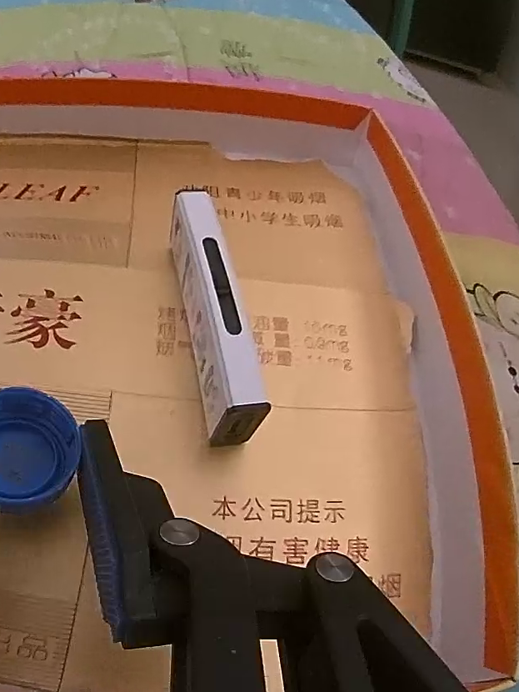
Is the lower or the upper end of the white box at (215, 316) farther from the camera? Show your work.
Ends: lower (242, 444); upper (180, 190)
Axis, upper to lower (right, down, forward): [0.25, 0.85, -0.46]
Result: upper
